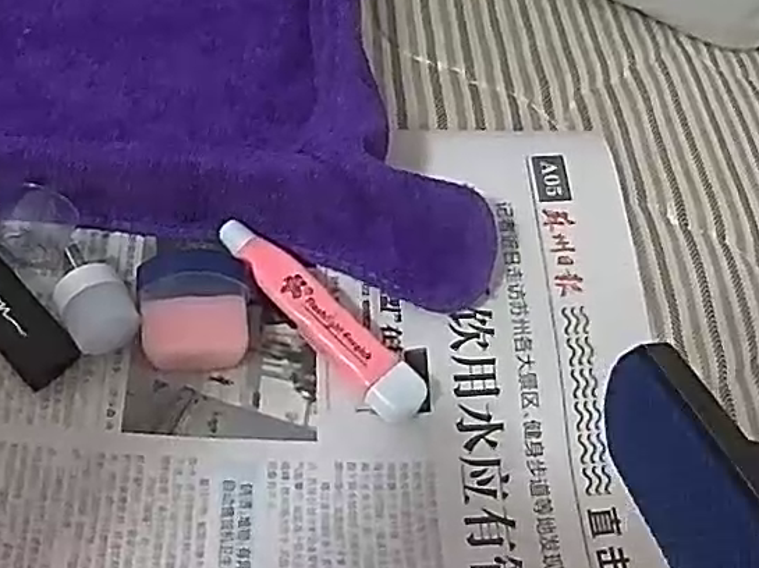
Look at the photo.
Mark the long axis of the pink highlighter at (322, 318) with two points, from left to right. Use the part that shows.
(226, 223) and (418, 412)
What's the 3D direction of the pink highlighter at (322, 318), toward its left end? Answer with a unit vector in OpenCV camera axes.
(-0.71, -0.67, 0.23)
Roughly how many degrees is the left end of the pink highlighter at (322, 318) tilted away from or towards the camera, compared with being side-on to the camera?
away by 15 degrees
